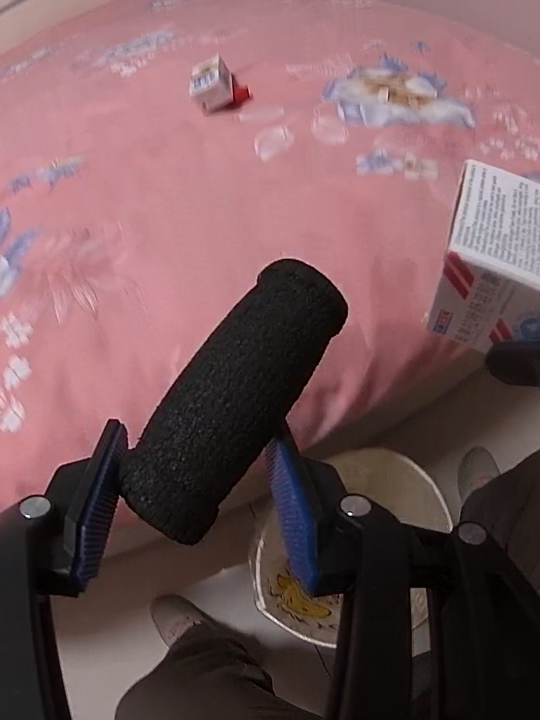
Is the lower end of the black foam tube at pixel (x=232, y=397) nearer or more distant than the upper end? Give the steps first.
Ends: lower (x=142, y=520); upper (x=317, y=270)
Axis, upper to lower (right, down, forward): [-0.52, 0.77, -0.36]
Result: nearer
